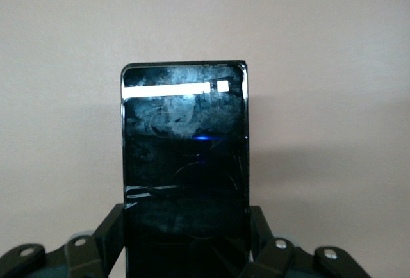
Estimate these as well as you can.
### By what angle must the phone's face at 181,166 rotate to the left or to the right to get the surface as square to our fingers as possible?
turn it 1 degree right

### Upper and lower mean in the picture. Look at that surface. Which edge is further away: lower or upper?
lower

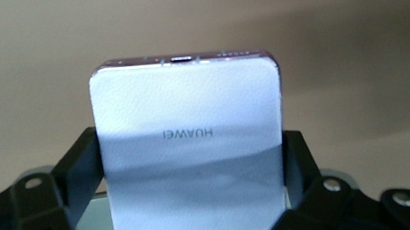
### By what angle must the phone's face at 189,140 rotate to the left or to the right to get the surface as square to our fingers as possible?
turn it 1 degree right

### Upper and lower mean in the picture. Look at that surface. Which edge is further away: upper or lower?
lower

